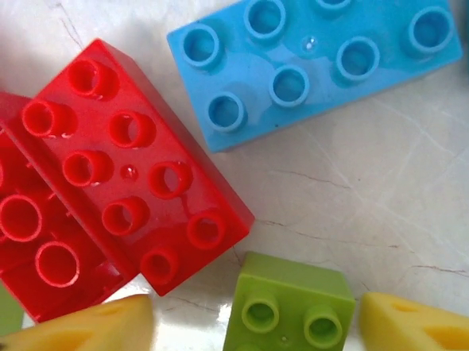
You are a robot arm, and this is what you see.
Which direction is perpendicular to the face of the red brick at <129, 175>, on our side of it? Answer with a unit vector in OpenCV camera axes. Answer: [-0.13, 0.08, -0.99]
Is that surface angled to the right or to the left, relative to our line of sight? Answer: to the left
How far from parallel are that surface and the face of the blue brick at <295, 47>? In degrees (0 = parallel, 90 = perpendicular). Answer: 2 degrees
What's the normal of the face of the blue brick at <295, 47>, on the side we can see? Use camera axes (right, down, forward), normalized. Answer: [-0.15, 0.12, -0.98]
